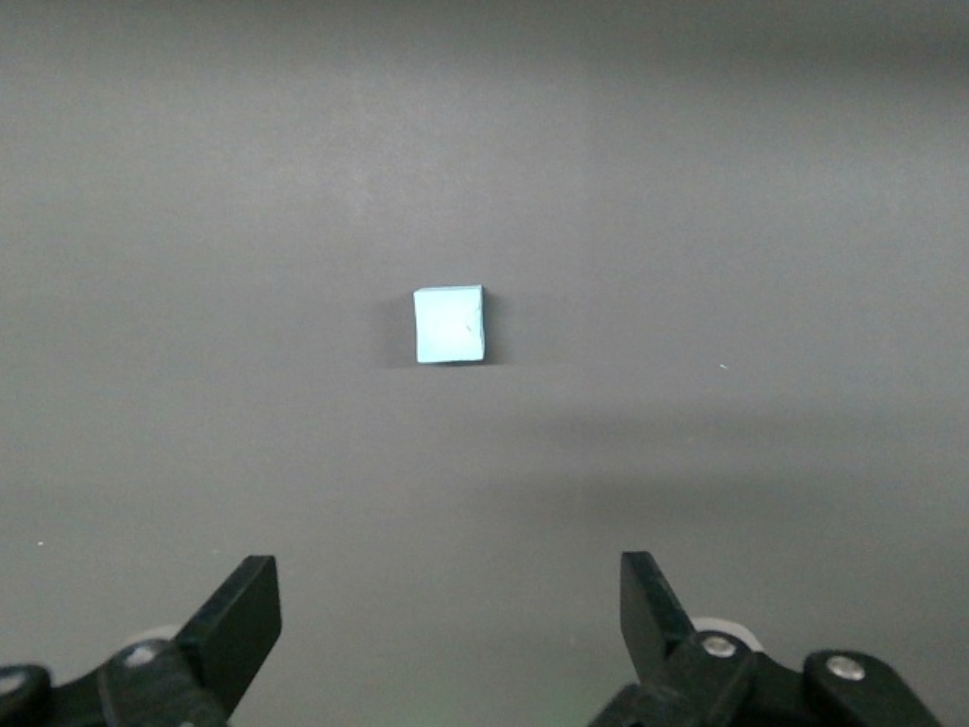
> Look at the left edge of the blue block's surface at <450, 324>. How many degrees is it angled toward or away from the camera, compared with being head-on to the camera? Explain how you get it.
Normal (right, down, forward): (-0.06, 0.24, -0.97)
Result: 7 deg away from the camera
